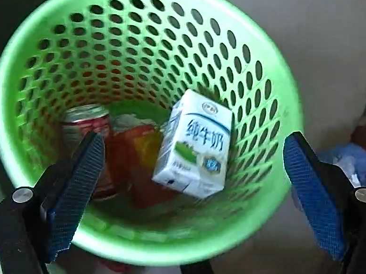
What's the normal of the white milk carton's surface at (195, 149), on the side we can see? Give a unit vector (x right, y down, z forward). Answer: [0.47, -0.44, -0.77]
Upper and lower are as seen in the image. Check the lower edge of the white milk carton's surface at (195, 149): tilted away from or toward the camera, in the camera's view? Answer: Toward the camera
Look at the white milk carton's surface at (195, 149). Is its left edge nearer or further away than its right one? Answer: Nearer
